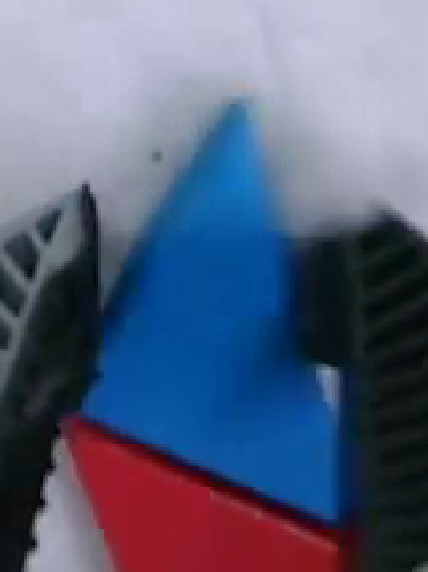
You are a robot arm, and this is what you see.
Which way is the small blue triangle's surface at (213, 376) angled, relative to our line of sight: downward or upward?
downward
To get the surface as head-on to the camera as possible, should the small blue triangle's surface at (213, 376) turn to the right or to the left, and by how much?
turn it 4° to the left
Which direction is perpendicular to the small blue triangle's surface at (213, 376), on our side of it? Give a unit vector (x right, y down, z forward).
x=0.05, y=0.48, z=-0.88
